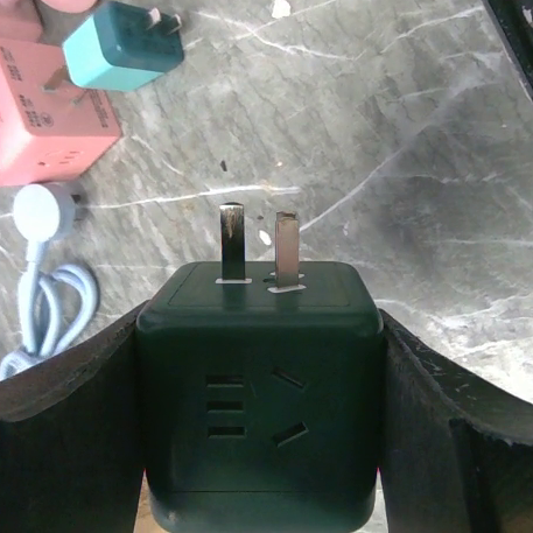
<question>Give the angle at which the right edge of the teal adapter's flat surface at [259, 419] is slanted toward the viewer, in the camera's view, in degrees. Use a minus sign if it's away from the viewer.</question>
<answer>4</answer>
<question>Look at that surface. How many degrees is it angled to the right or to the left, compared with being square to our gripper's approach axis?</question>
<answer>0°</answer>
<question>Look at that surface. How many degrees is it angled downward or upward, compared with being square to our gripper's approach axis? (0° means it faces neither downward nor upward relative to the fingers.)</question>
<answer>38° up</answer>
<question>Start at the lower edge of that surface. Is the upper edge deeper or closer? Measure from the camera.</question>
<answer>closer</answer>
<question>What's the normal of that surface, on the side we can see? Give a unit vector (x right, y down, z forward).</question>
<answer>x=-0.05, y=0.24, z=-0.97</answer>
